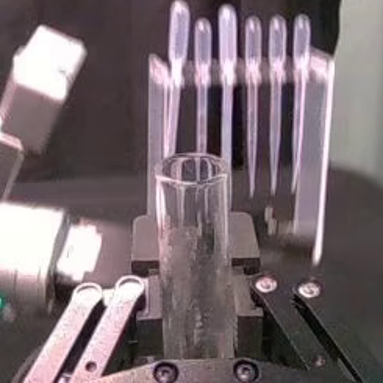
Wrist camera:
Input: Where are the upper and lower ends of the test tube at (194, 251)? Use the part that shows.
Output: (192, 154) and (197, 358)
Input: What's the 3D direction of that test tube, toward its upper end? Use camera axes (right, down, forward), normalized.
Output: [-0.02, -0.98, -0.18]
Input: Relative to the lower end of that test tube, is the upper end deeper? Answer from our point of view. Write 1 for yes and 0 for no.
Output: 0
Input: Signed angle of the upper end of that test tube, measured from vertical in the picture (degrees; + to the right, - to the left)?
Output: -1
